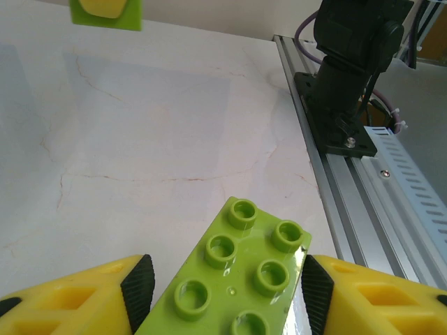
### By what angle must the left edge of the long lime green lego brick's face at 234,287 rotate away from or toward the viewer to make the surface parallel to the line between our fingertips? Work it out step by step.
Normal (right, down, forward): [0.12, -0.71, -0.69]
Line between the fingertips: [1.00, -0.02, -0.02]
Result: turn it 8 degrees away from the viewer

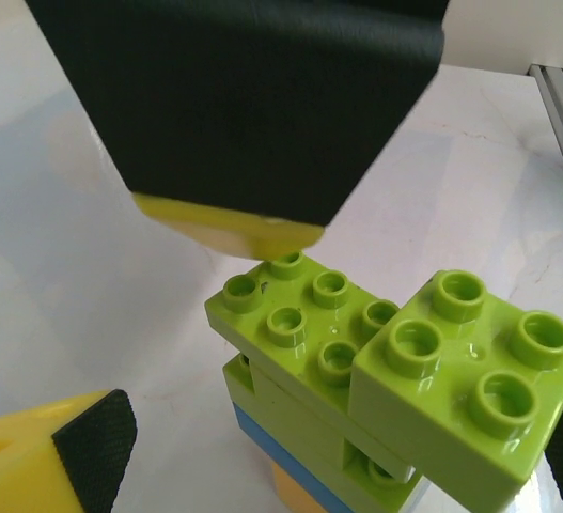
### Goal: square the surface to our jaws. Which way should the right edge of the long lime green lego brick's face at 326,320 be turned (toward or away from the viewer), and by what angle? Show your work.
Normal (right, down, forward): [-0.14, -0.70, -0.70]
Line between the fingertips: [0.99, -0.02, -0.13]
Result: turn it 2 degrees away from the viewer

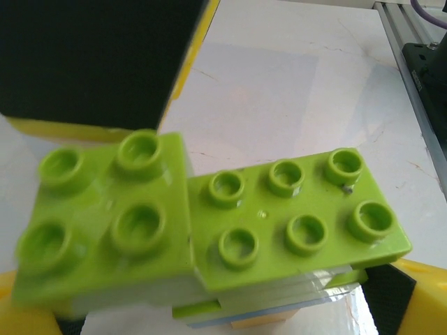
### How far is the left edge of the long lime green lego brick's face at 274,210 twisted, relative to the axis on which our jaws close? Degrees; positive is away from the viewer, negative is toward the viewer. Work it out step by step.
Normal (right, down, forward): [-0.04, -0.50, -0.87]
Line between the fingertips: [1.00, -0.02, -0.02]
Result: 1

